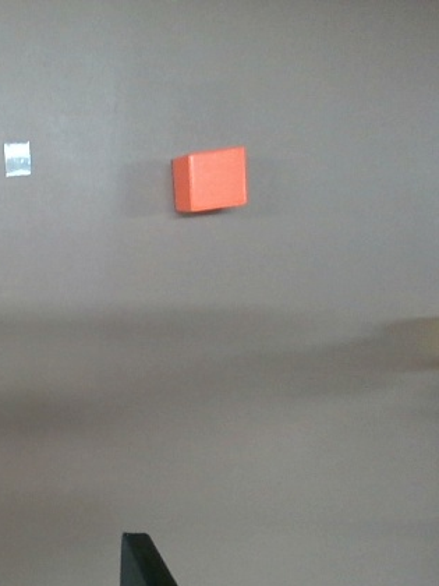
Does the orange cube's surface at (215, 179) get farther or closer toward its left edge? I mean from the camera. closer
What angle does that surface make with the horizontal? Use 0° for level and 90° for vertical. 2°
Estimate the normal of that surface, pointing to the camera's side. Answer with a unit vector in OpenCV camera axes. (0.34, 0.19, -0.92)
